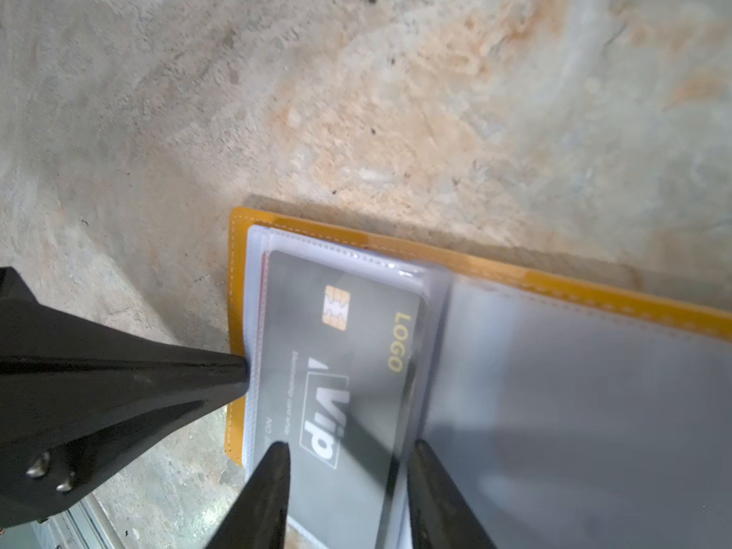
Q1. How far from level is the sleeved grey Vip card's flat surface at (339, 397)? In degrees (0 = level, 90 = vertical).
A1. 1 deg

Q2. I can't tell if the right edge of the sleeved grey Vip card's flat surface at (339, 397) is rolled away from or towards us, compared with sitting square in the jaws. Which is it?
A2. Towards

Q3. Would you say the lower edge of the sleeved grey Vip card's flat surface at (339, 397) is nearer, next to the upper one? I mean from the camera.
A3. No

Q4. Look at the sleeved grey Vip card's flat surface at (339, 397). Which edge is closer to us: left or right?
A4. Right

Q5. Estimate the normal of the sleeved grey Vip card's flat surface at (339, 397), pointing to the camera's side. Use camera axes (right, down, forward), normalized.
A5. x=-0.50, y=0.13, z=-0.85

